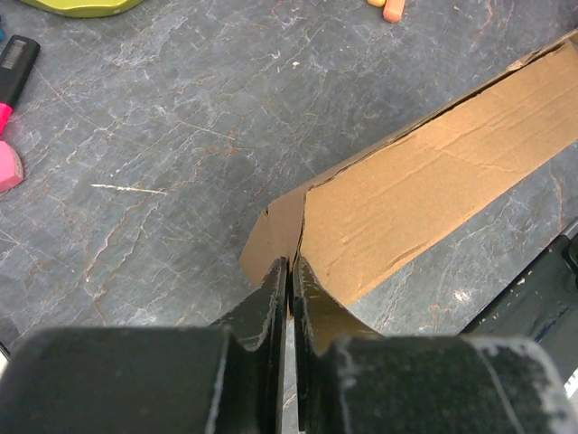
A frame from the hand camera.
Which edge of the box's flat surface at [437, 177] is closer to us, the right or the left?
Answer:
the left edge
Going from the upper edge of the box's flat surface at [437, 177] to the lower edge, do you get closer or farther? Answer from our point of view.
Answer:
closer
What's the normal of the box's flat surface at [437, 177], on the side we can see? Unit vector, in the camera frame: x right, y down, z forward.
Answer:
[0.17, -0.26, -0.95]
